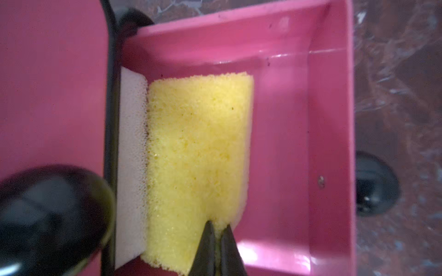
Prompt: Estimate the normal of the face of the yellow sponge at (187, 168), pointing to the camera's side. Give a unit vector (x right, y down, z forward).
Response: (-0.10, -0.07, -0.99)

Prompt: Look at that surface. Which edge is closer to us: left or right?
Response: The right edge.

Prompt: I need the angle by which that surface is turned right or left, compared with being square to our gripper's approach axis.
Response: 9 degrees left.

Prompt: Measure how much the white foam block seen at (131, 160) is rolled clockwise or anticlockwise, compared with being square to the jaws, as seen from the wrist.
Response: 0 degrees.

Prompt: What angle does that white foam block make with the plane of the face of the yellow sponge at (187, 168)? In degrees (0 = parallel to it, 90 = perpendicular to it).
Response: 2 degrees.

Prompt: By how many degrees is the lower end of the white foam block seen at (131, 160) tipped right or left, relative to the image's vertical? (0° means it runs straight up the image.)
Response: 1 degree left.

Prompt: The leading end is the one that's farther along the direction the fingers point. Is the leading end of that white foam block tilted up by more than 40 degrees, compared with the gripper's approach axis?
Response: Yep.

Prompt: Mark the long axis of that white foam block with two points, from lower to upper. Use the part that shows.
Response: (129, 264) and (134, 69)

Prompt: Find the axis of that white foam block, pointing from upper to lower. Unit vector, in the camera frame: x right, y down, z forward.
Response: (-0.01, 1.00, -0.03)

